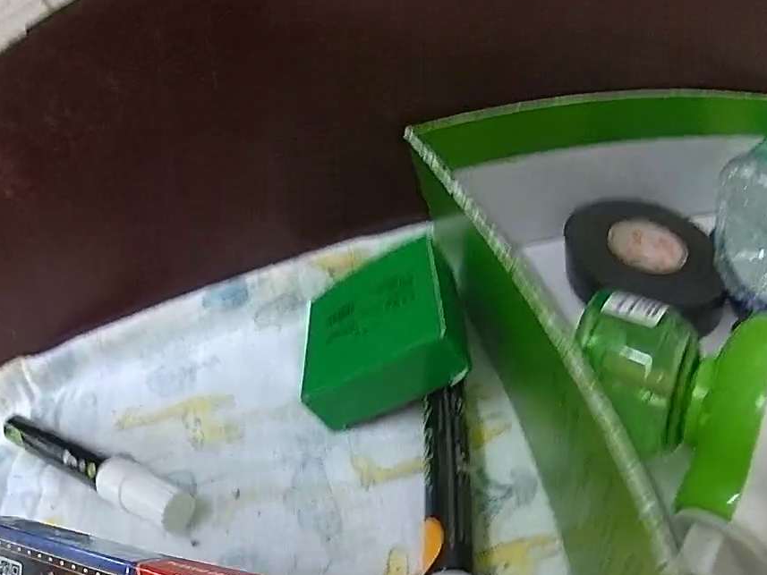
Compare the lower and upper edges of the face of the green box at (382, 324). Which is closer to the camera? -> Lower
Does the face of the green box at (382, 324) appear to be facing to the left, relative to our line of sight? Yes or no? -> Yes
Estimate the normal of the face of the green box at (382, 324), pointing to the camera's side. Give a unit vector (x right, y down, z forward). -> (-0.58, -0.63, -0.52)
